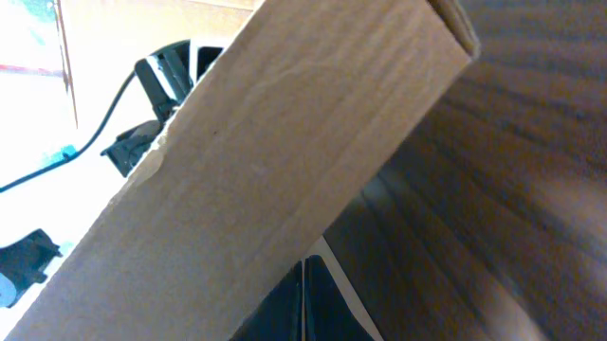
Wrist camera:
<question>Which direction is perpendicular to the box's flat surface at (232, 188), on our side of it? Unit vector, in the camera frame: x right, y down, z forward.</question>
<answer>x=0.19, y=0.33, z=-0.93</answer>
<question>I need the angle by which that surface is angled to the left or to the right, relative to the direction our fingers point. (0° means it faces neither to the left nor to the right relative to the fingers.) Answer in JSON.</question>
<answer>{"direction": "right", "degrees": 11}</answer>
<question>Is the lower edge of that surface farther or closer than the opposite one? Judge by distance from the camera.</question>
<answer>Farther.</answer>
